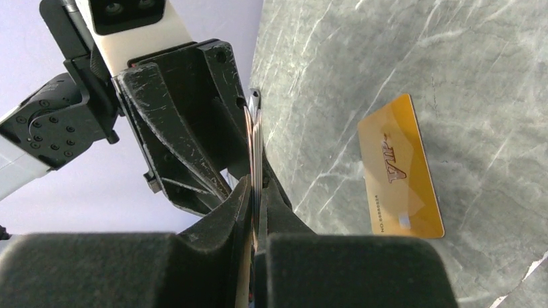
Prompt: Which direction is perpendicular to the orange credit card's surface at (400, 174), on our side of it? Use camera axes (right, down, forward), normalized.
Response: x=-0.94, y=-0.04, z=-0.33

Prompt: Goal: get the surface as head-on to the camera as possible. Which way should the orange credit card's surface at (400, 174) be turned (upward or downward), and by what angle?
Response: 0 degrees

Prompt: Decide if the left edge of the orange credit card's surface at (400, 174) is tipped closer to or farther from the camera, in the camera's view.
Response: Farther from the camera

